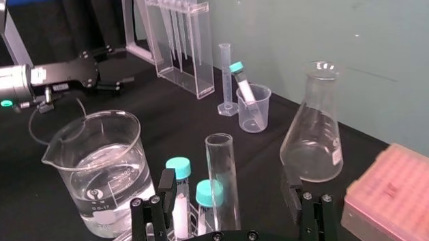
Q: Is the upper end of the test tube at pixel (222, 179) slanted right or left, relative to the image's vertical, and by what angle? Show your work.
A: Ends: upper (217, 133); lower (229, 230)
Result: Left by 7°.
